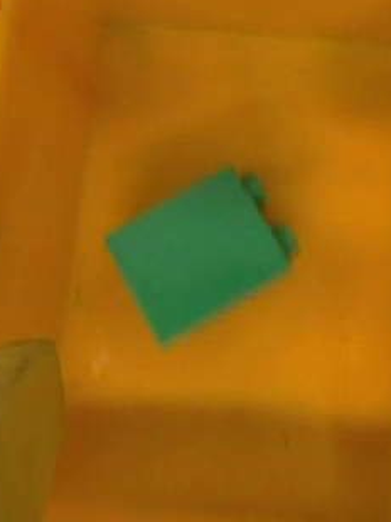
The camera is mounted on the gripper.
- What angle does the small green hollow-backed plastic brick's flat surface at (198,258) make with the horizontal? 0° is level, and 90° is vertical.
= 0°
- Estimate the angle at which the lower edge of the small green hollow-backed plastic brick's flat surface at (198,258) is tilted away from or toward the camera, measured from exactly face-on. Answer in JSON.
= {"direction": "toward", "degrees": 1}
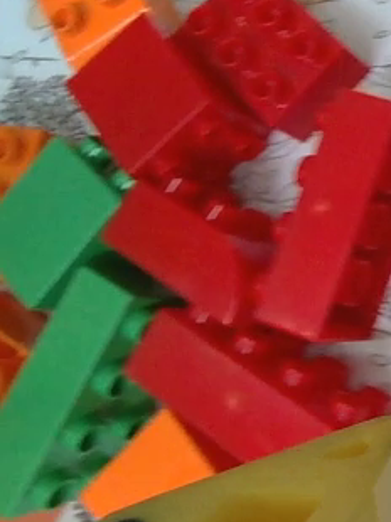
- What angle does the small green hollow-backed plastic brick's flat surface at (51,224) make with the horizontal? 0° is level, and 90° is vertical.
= 1°
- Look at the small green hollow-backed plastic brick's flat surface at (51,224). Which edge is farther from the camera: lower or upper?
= upper
